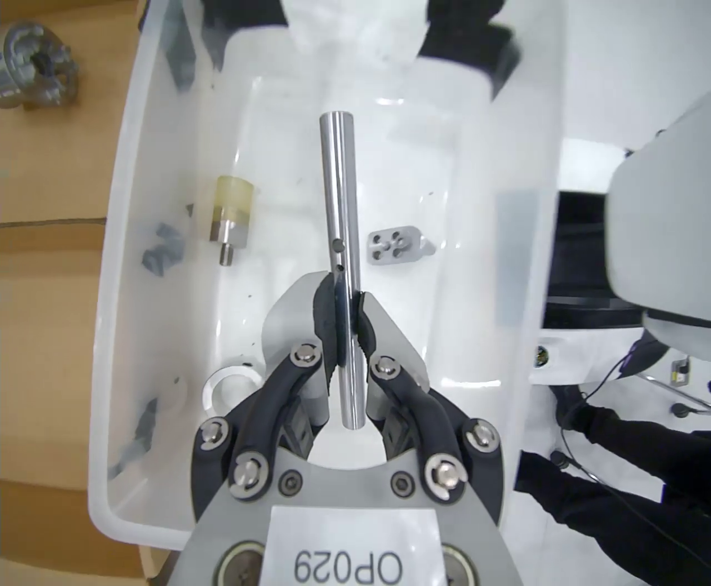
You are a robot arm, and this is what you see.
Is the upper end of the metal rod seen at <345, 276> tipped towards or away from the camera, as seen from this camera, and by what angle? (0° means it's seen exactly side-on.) towards by 8 degrees
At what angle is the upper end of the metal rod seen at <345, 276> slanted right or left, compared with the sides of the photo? left by 4 degrees
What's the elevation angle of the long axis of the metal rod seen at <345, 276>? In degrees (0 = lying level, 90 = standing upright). 9 degrees
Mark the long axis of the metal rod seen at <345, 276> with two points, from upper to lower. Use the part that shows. <334, 111> and <355, 429>
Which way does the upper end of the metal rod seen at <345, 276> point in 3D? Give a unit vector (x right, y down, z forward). (-0.06, -0.98, -0.17)
